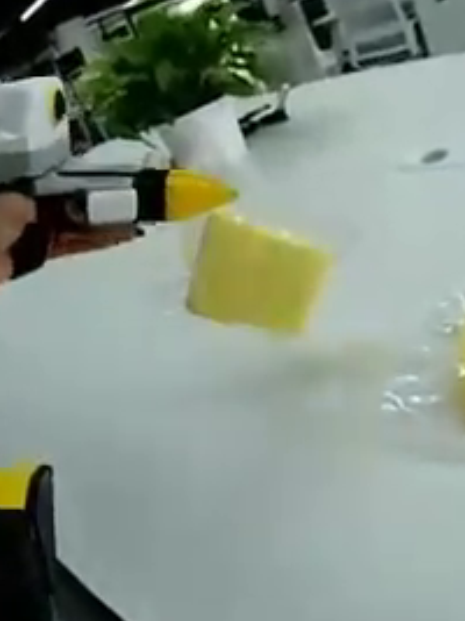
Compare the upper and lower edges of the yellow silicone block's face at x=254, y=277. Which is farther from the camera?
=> Lower.
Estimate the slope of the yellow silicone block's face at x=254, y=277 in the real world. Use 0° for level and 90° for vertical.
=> 79°.
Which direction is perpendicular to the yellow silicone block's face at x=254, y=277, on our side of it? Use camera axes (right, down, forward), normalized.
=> (0.02, 0.37, -0.93)
